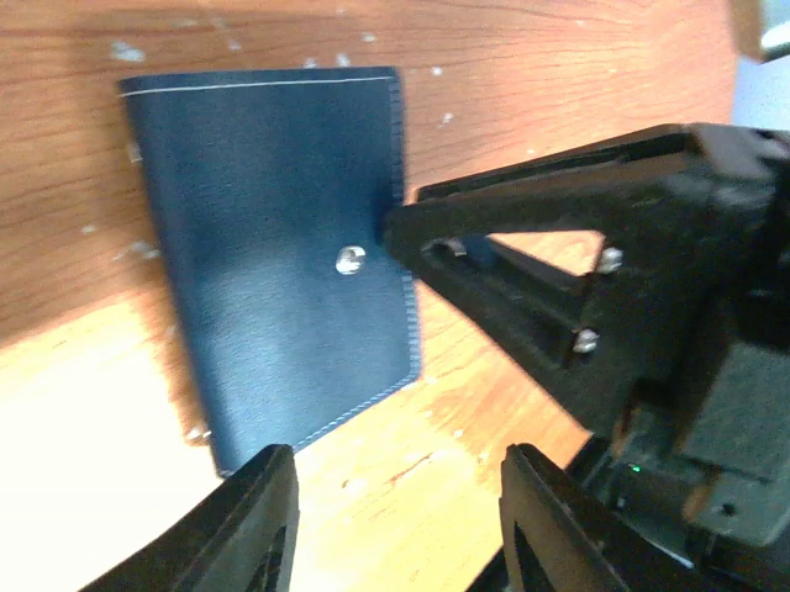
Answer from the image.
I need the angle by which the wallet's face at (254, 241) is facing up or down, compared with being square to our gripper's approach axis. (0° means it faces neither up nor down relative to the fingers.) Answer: 5° up
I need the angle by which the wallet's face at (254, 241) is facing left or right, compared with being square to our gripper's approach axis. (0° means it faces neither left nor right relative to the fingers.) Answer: 42° right
